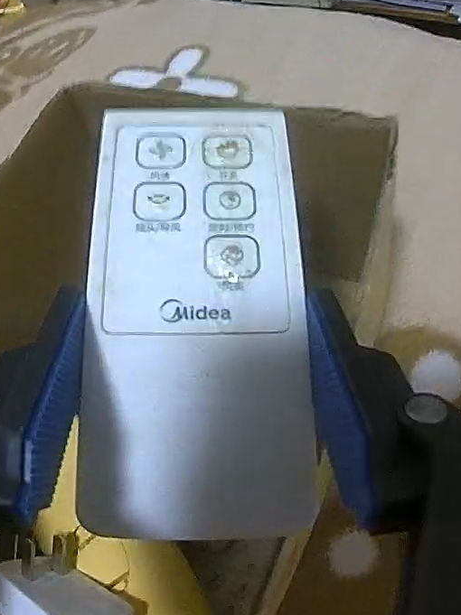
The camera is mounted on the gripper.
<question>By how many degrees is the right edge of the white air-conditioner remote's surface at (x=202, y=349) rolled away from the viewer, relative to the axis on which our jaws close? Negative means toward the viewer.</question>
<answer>-2</answer>
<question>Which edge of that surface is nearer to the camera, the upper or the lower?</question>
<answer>the lower edge</answer>
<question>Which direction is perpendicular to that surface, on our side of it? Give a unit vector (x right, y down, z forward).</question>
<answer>[0.02, -0.29, -0.96]</answer>
